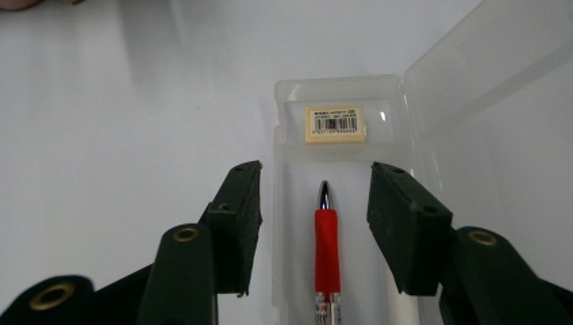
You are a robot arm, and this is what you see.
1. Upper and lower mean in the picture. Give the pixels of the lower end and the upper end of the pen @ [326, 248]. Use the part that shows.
[328, 324] and [324, 180]
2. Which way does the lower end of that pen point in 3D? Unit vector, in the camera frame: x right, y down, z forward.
x=-0.03, y=0.90, z=-0.44
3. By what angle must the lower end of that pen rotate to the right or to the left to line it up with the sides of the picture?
turn it left by 2 deg
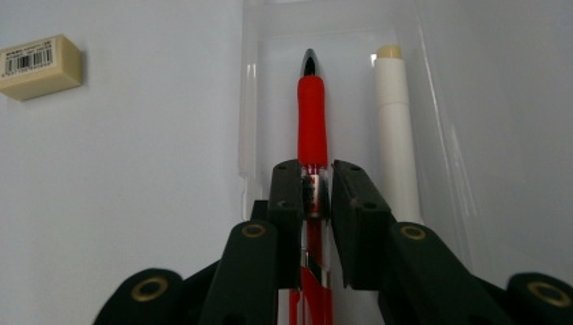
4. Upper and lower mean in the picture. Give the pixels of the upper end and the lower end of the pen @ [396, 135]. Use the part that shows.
[388, 44] and [403, 223]
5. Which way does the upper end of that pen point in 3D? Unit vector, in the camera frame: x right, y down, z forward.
x=0.02, y=-0.97, z=0.26
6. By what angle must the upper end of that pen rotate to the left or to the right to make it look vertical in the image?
turn it right by 5 deg
